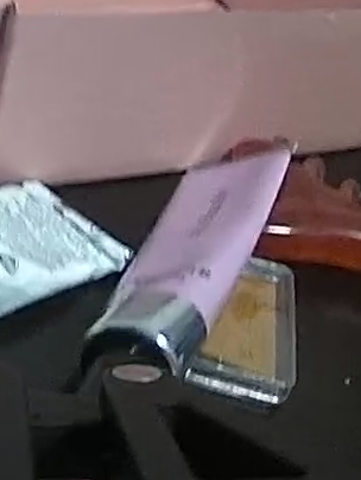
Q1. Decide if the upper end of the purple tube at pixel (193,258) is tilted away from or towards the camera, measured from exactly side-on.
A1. Away from the camera.

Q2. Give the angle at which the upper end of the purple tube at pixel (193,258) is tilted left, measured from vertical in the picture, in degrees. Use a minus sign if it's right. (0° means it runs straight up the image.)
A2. -34

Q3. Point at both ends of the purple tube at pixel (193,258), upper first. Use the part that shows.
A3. (272,134) and (108,376)

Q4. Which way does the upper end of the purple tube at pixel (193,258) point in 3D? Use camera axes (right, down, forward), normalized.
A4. x=0.32, y=-0.43, z=0.84

